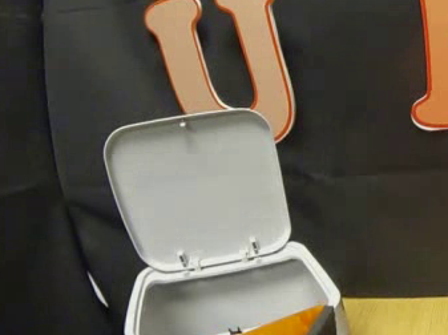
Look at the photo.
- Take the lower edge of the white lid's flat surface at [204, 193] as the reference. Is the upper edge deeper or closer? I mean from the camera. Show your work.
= Normal (right, down, forward): [0.11, 0.28, -0.95]
Result: Closer.
